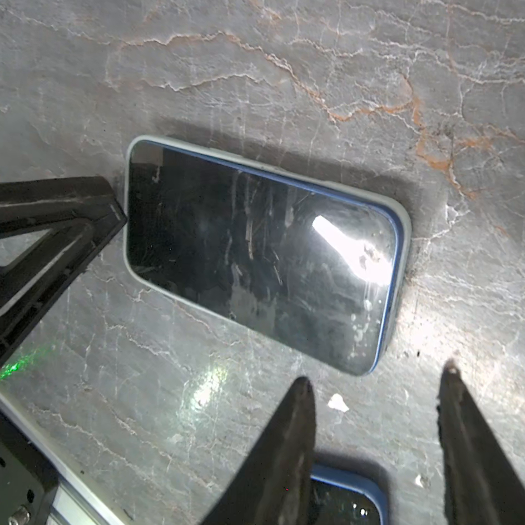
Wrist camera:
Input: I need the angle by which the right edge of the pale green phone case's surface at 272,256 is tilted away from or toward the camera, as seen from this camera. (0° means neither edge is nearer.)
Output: 35° toward
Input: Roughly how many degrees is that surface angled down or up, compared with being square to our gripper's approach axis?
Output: 17° up
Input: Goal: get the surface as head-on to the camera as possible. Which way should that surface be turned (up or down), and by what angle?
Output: turn it 21° up
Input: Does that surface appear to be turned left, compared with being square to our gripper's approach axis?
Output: yep
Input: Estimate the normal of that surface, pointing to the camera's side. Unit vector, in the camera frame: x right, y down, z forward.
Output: x=-0.56, y=0.32, z=-0.76
